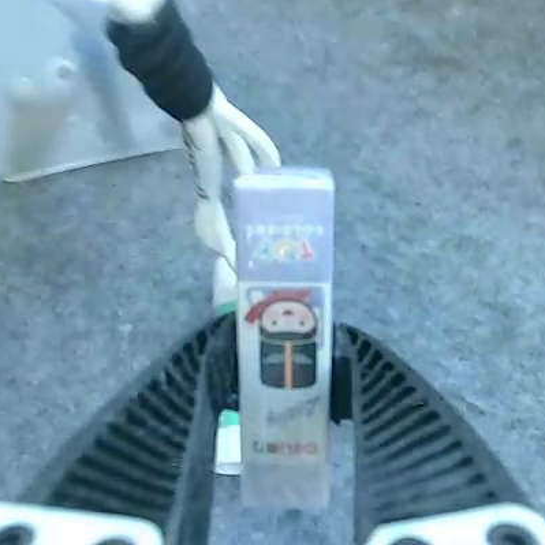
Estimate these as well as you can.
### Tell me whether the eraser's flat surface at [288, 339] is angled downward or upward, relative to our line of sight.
downward

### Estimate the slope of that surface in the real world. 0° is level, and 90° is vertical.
44°

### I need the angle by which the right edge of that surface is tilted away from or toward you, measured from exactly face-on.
6° toward me

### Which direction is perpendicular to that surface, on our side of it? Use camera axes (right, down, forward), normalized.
x=-0.12, y=0.31, z=-0.94

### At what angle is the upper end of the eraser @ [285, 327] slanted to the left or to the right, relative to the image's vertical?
0°

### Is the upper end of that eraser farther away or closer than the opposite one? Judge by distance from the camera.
closer

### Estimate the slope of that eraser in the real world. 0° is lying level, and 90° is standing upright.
43°

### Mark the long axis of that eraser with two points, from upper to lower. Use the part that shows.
[286, 167] and [285, 506]

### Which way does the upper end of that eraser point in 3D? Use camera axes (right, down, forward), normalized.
x=0.00, y=-0.95, z=-0.31

